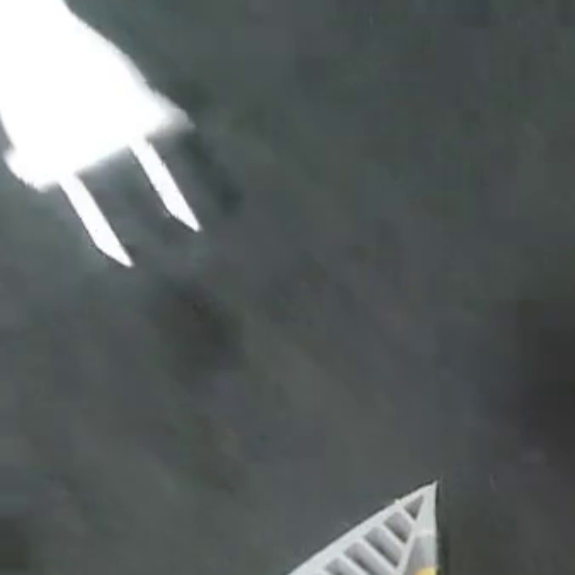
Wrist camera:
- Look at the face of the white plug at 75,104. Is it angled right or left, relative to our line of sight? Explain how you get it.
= Normal (right, down, forward): x=-0.25, y=0.25, z=-0.93
Result: left
